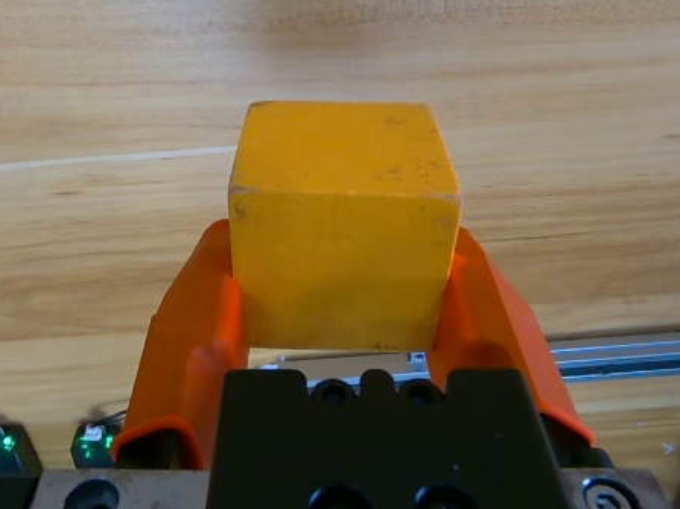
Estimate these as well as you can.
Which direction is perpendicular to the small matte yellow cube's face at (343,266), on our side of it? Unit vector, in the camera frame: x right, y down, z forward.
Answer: [0.02, 0.61, -0.79]
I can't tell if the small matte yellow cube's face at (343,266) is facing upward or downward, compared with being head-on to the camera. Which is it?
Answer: Downward.
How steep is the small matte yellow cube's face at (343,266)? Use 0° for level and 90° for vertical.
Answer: 3 degrees.
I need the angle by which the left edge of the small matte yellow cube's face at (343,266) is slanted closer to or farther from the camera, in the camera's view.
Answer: Closer to the camera by 2 degrees.
